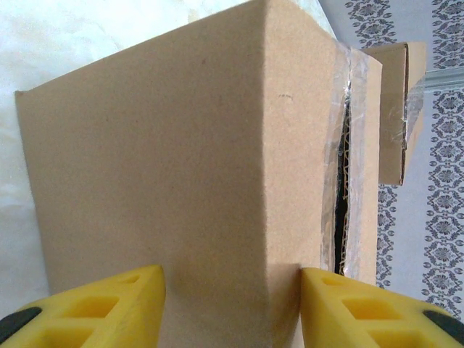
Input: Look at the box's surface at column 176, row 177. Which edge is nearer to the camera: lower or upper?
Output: the upper edge
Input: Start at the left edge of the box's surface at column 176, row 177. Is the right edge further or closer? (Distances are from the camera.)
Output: closer
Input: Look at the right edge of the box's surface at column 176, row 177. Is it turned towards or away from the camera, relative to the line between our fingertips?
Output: towards the camera
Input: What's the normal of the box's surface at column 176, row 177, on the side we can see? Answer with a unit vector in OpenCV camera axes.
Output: (-0.58, 0.15, -0.80)
